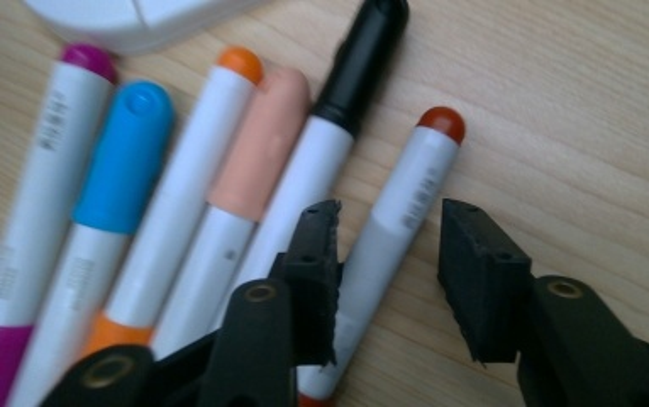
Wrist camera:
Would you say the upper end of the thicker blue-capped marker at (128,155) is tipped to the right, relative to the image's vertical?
Yes.
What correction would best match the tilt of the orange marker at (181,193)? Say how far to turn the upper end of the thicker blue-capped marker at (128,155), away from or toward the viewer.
Turn it toward the viewer by 3 deg.
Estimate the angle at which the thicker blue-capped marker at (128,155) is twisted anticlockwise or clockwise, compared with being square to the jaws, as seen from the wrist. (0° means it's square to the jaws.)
Clockwise by 18 deg.
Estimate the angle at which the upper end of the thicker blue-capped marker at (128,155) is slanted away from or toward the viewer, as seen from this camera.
Away by 1 deg.
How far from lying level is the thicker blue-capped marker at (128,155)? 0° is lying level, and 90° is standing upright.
0 deg.
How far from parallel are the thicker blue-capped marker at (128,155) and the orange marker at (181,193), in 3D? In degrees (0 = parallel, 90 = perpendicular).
6 deg.
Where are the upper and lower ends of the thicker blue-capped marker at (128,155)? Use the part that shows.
(153,83) and (102,229)
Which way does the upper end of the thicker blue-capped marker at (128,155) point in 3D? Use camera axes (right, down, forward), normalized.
x=0.29, y=-0.96, z=0.05
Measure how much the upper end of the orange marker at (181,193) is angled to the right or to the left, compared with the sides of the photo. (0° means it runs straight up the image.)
Right by 24 deg.
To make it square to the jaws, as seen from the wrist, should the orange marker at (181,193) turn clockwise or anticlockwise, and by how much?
Turn it anticlockwise by 24 deg.
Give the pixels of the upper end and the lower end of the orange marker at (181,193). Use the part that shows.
(246,49) and (109,356)
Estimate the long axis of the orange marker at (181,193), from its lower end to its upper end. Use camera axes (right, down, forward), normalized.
x=0.38, y=-0.92, z=0.03
